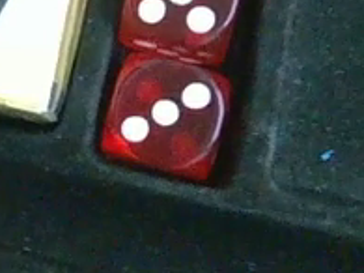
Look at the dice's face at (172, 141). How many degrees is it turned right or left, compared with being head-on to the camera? right by 2 degrees
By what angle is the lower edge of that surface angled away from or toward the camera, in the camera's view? toward by 1 degree
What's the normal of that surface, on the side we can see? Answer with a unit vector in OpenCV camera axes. [0.05, -0.03, -1.00]
